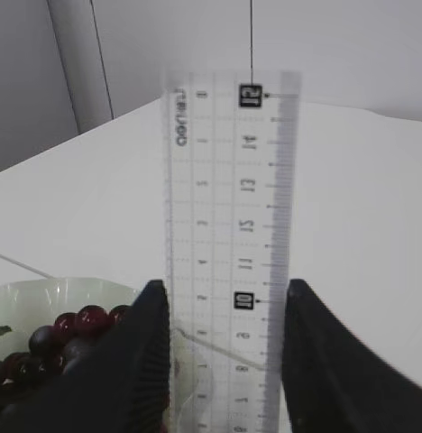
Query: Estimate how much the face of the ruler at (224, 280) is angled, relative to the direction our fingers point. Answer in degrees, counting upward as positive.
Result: 8
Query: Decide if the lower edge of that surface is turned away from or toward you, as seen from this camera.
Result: away from me
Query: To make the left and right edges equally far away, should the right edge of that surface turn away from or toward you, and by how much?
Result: turn it away from me by 6 deg
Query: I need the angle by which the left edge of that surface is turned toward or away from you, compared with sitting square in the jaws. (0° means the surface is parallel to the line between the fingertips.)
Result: away from me by 6 deg
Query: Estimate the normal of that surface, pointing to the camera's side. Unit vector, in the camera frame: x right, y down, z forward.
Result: [-0.12, 0.32, -0.94]
